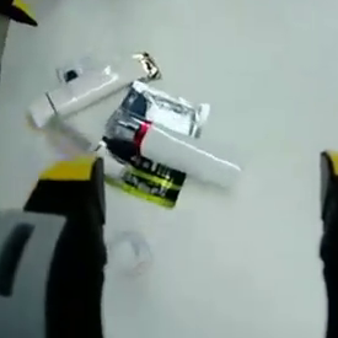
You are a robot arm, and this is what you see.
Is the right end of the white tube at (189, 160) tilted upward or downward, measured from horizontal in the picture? down
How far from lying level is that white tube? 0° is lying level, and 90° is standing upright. 14 degrees
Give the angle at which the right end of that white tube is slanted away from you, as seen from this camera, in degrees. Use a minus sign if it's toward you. 10
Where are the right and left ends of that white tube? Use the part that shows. (237, 179) and (142, 137)
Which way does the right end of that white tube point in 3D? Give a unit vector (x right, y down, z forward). x=0.90, y=0.41, z=0.11
